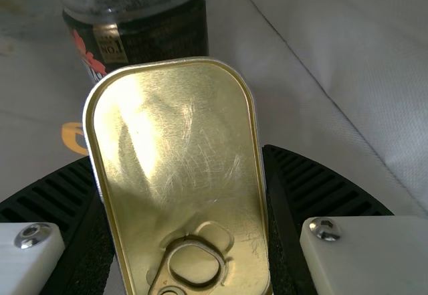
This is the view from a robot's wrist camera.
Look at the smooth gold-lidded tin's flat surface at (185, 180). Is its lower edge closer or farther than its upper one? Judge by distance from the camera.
farther

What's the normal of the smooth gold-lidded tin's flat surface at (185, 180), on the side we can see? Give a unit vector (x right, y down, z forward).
x=0.13, y=0.13, z=-0.98

